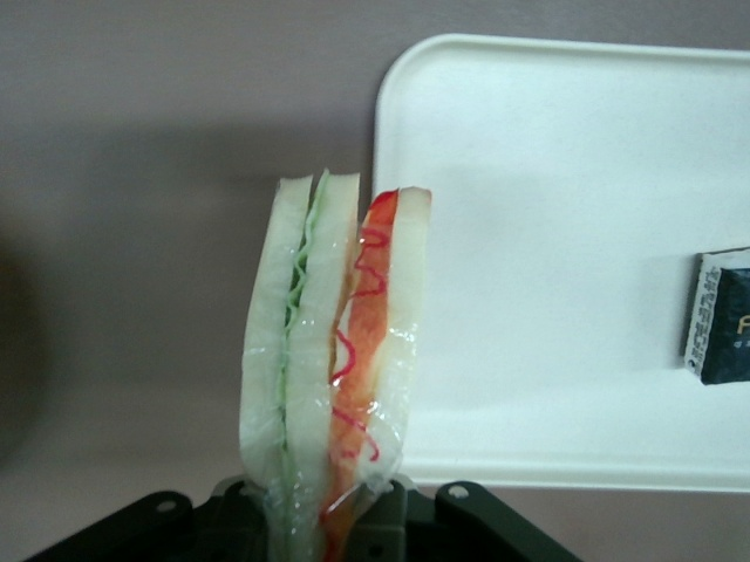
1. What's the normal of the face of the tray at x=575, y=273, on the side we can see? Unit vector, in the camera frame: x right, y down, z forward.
x=0.01, y=0.37, z=-0.93
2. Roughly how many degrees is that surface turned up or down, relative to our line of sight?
down by 22 degrees
